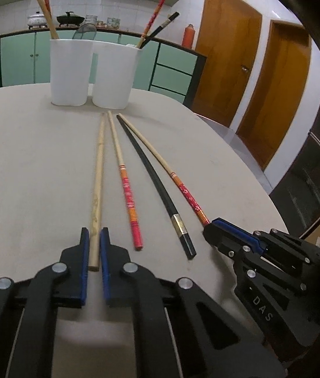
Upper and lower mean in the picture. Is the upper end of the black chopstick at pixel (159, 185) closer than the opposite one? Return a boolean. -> False
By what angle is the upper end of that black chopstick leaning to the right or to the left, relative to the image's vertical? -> To the left by 28°.
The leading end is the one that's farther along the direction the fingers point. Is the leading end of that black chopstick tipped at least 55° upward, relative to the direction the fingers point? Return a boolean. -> False
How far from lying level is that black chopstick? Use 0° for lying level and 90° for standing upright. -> 1°.
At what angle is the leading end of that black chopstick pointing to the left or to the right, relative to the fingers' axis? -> To the left by 11°.
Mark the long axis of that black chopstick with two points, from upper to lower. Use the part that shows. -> (117, 115) and (193, 258)
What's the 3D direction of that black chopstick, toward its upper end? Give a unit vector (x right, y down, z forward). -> [-0.39, -0.73, 0.57]
